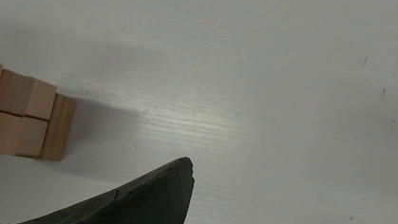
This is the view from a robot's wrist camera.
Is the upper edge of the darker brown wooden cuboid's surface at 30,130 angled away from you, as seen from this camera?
No
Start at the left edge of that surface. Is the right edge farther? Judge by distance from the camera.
Yes
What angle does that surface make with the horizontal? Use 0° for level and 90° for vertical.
89°
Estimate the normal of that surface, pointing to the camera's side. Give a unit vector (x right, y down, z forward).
(0.95, 0.14, -0.27)
